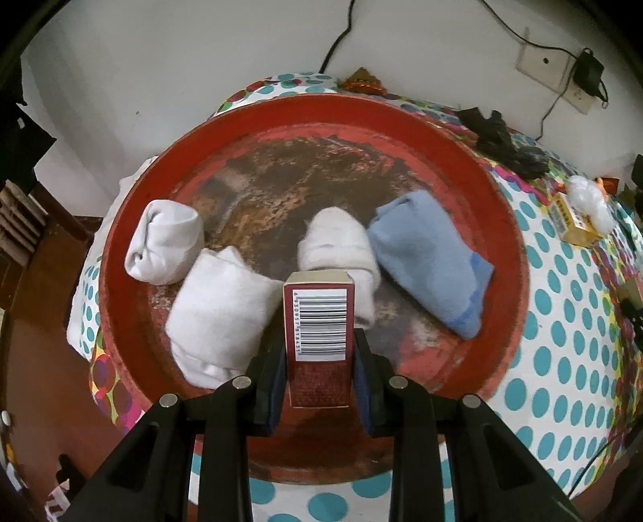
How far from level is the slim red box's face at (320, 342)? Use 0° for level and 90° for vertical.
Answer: 33 degrees
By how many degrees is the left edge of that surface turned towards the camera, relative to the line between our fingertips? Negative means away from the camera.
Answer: -4
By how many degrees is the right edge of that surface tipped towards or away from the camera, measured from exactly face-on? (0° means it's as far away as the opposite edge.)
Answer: 3 degrees towards
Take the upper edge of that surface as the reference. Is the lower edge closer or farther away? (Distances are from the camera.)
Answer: farther away
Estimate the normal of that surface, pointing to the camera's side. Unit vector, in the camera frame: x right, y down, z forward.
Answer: [-0.05, 0.08, -1.00]
